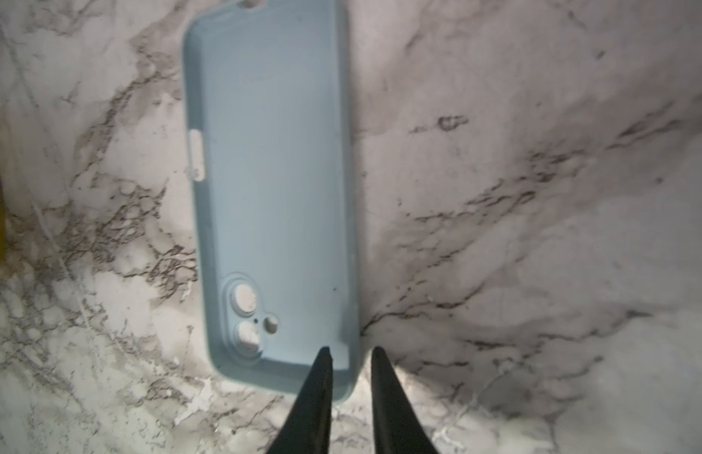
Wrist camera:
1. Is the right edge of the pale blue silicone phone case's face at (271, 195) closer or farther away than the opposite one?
closer
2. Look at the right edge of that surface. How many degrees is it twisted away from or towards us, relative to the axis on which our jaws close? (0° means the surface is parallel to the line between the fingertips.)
21° towards
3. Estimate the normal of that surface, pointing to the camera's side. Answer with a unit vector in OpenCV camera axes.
[-0.36, 0.15, -0.92]
